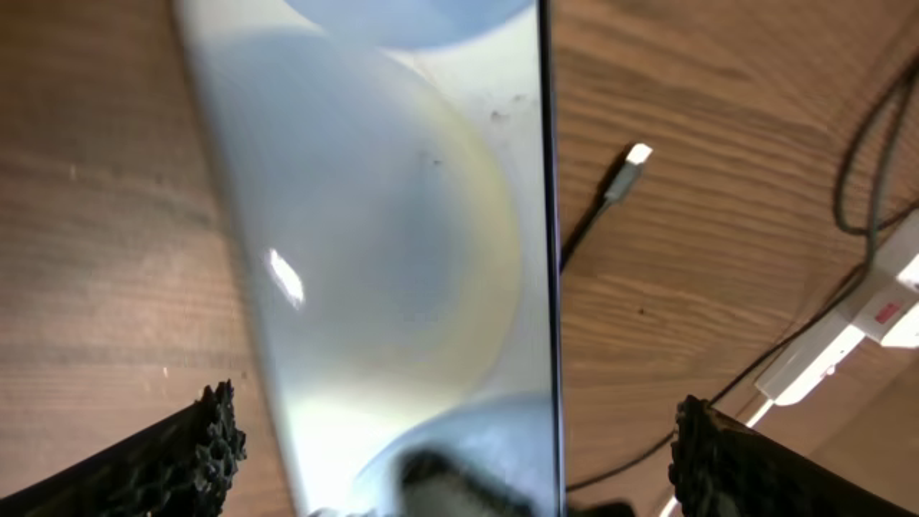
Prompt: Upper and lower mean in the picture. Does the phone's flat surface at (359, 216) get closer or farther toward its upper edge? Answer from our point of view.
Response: Closer

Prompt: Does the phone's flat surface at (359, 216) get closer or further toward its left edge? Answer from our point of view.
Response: Closer

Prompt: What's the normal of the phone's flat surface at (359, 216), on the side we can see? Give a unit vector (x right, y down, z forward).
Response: (0.37, 0.55, -0.75)

